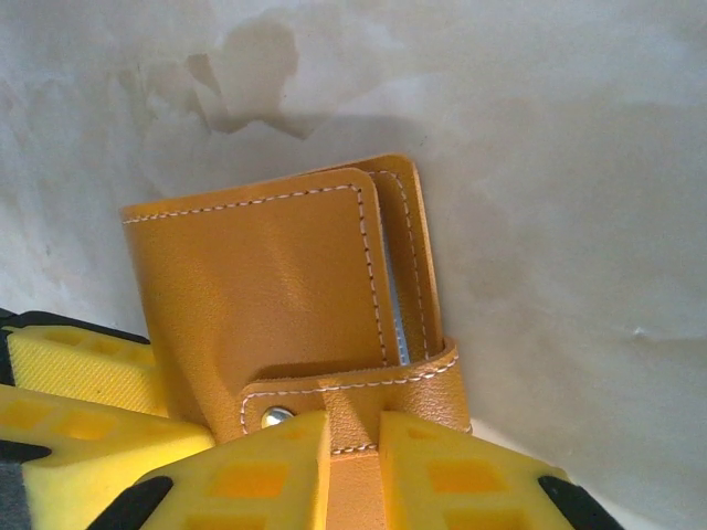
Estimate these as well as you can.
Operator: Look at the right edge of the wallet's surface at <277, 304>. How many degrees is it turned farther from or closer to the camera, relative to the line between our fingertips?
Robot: 15 degrees closer
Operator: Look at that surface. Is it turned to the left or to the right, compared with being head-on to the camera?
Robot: left
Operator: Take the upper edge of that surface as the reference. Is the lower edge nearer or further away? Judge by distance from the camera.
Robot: further away
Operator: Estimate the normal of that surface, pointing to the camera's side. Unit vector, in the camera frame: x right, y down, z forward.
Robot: [-0.26, 0.17, -0.95]
